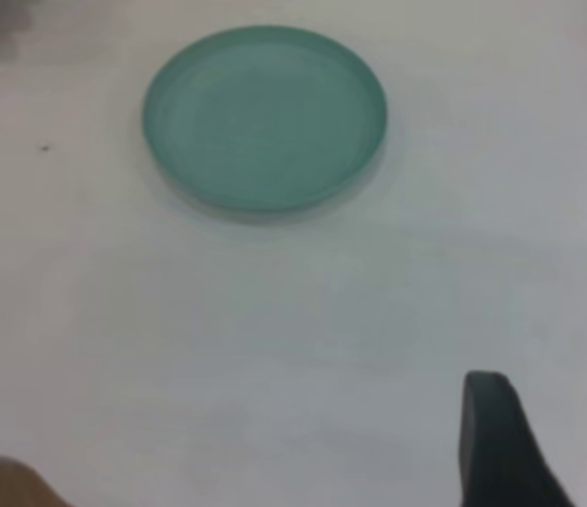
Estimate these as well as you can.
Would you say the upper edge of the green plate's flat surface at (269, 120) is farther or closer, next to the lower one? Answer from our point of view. farther
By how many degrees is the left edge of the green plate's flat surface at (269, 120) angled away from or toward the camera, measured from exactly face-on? away by 2°
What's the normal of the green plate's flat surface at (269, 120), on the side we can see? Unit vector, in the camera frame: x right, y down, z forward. [0.00, -0.51, -0.86]
